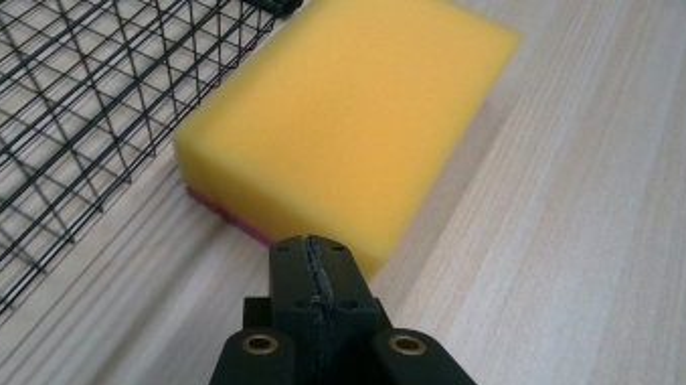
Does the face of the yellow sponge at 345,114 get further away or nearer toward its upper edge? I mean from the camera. Further away.
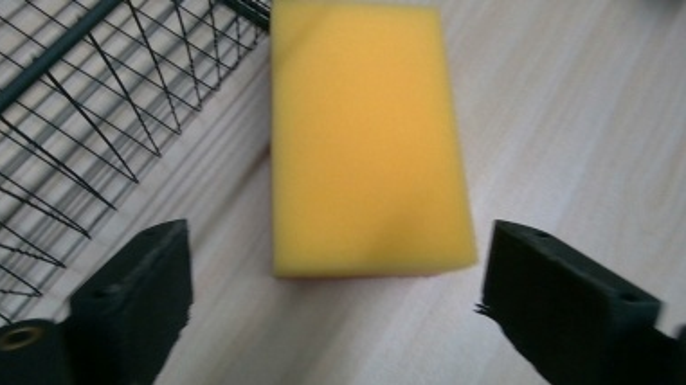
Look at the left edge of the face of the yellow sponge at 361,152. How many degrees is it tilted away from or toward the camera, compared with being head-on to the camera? Toward the camera by 15°.
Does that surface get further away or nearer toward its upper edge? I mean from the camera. Further away.
